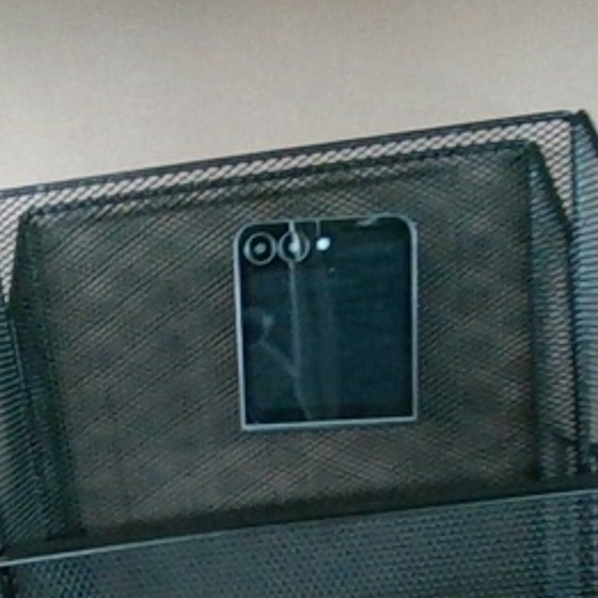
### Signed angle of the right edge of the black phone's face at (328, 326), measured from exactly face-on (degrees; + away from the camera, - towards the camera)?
6

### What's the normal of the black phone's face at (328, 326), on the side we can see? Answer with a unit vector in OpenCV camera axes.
(0.07, -0.01, -1.00)

